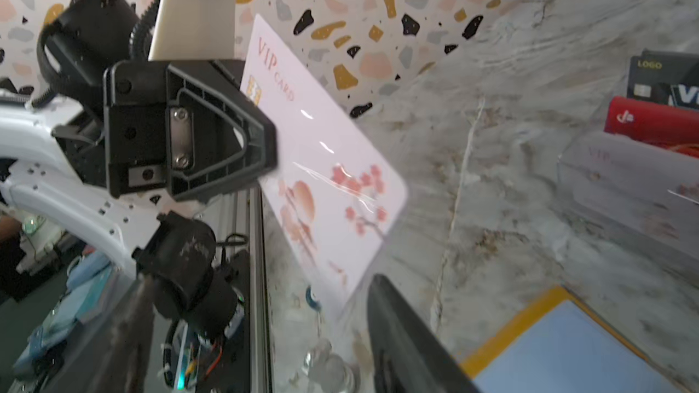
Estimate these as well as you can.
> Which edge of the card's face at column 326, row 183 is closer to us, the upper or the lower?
upper
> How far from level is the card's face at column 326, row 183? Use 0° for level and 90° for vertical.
51°
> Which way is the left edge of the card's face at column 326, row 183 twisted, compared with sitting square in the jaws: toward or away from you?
away
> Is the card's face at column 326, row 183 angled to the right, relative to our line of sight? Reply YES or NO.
NO
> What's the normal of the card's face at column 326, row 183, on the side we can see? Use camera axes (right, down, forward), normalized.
[-0.77, 0.17, -0.61]
